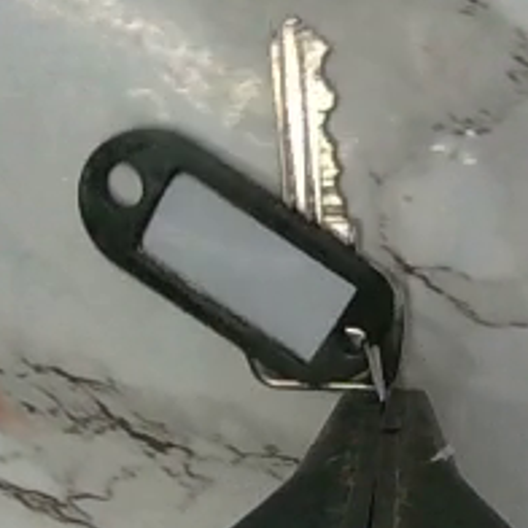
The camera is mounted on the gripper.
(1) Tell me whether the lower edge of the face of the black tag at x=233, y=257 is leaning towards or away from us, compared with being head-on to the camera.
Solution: away from us
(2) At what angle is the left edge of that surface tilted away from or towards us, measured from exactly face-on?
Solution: 19 deg away from us
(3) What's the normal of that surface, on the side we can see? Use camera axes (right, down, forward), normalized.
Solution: x=-0.29, y=0.30, z=-0.91
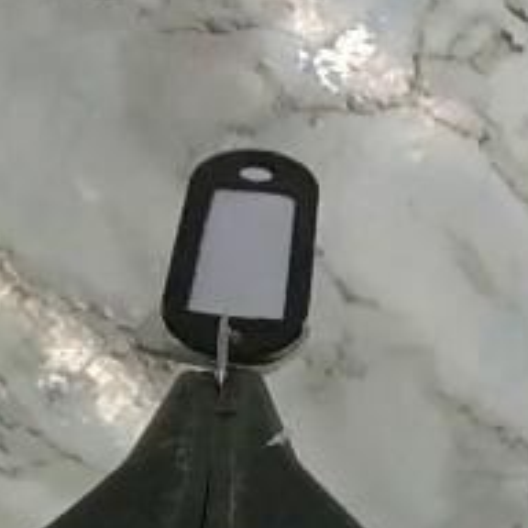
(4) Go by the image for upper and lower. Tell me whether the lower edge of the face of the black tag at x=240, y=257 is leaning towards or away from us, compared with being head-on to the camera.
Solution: towards us
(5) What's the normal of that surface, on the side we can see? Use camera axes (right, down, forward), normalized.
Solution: x=0.05, y=-0.74, z=-0.67
